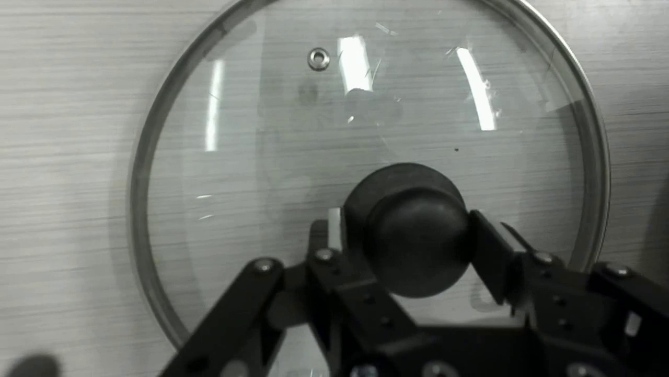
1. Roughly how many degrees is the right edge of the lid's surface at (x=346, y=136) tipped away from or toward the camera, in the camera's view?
9° away
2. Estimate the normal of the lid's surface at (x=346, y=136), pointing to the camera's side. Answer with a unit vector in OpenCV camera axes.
[0.12, 0.18, -0.98]
